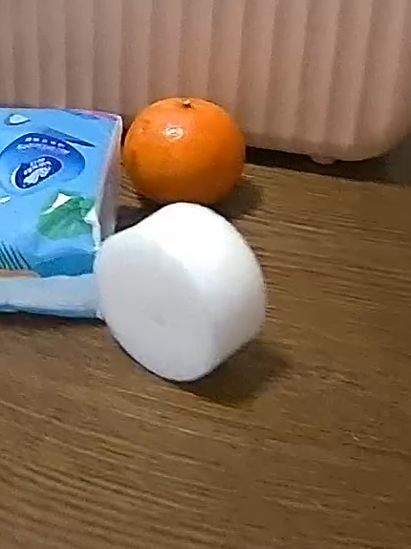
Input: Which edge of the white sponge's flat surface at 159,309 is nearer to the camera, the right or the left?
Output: right
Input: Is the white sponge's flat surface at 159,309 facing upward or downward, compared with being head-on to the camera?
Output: down
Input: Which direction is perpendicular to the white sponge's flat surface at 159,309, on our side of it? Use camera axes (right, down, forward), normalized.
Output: [-0.55, 0.39, -0.74]
